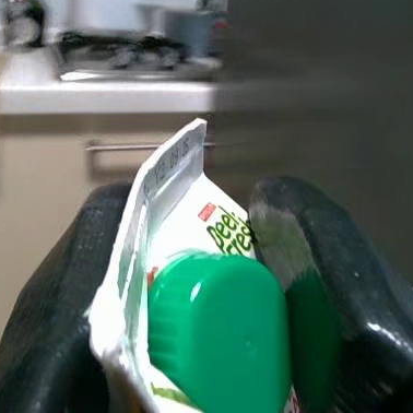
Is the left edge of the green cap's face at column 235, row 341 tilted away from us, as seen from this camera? No
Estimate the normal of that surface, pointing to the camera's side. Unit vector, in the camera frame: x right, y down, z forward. x=0.50, y=-0.11, z=-0.86
